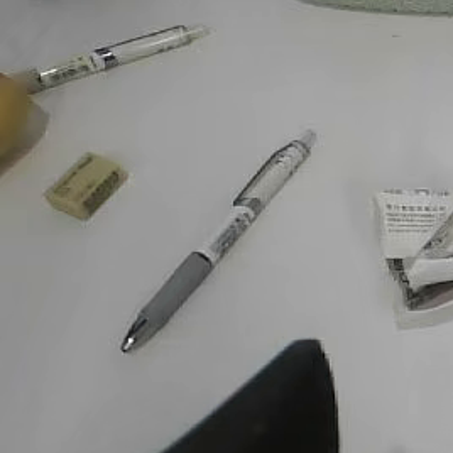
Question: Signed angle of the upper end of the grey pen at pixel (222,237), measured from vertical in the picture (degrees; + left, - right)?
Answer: -40

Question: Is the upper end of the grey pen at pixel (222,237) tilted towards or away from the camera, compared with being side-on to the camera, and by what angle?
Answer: 24° away from the camera.

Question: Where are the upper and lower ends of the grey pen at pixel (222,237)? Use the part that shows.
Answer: (311,130) and (125,352)

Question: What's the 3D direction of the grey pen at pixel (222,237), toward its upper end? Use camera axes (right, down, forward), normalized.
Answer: x=0.56, y=-0.72, z=0.41

